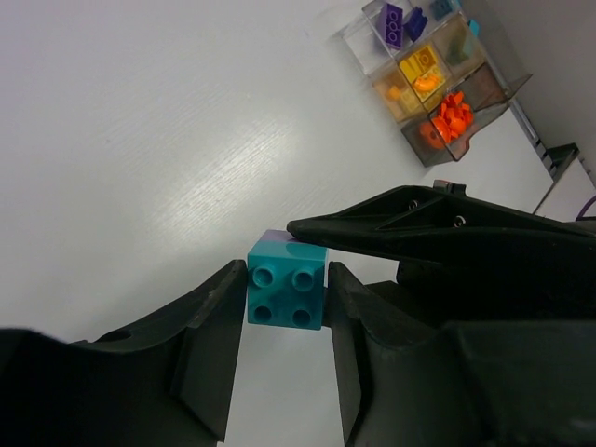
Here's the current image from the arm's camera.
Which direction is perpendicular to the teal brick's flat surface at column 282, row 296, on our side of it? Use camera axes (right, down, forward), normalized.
x=-0.04, y=0.23, z=-0.97
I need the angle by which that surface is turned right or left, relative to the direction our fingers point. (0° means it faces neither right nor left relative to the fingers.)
left by 2 deg
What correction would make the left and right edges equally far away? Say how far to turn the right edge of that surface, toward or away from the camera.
turn it away from the camera by 5 deg
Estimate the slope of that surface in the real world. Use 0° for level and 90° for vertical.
31 deg
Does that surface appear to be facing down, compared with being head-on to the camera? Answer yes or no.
yes
